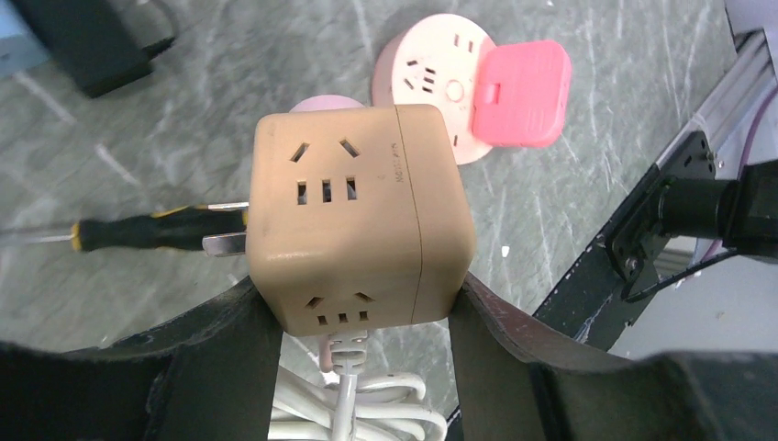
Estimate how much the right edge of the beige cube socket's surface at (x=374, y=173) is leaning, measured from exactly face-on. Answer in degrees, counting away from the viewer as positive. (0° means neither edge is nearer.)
1
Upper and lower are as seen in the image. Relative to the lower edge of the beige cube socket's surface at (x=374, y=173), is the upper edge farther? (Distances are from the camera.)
Yes.
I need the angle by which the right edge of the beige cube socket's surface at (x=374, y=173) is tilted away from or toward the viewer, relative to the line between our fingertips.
2 degrees away from the viewer.
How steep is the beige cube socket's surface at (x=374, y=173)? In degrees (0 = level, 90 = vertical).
40 degrees.
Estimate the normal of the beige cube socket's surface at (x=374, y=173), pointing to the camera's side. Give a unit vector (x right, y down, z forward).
(0.05, -0.46, -0.89)
